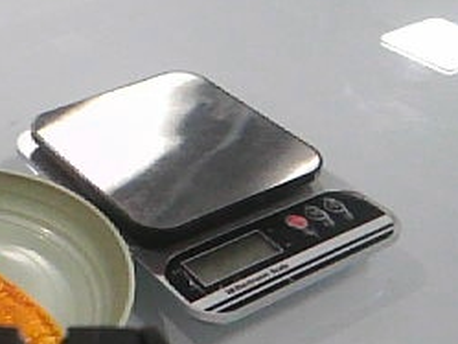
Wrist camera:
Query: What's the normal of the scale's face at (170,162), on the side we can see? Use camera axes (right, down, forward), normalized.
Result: (0.12, -0.82, -0.56)
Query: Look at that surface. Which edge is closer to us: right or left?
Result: left
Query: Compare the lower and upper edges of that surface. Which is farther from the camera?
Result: upper
